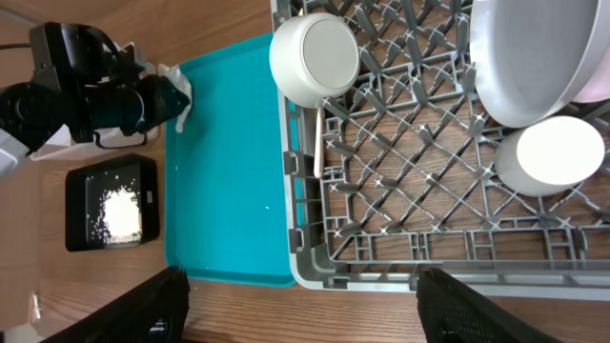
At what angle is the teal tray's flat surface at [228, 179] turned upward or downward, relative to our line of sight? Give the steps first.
Normal (right, down, forward): [-0.45, -0.07, -0.89]
Result: upward by 4°

